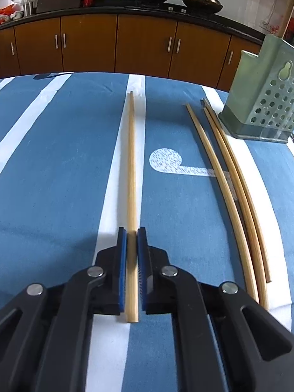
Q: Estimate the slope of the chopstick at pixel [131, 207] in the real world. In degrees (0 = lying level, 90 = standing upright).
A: 1°.
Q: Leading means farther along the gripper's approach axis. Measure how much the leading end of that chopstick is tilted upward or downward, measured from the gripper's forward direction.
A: 36° up.
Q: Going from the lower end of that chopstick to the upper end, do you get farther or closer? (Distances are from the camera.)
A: Farther.
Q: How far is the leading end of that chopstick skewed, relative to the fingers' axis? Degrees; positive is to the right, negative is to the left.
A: 0
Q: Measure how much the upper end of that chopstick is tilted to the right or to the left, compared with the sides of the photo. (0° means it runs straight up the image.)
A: 0°.
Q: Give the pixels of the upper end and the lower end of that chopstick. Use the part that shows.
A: [131, 91] and [132, 322]
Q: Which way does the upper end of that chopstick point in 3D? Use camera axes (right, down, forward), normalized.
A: [-0.05, -0.81, 0.58]
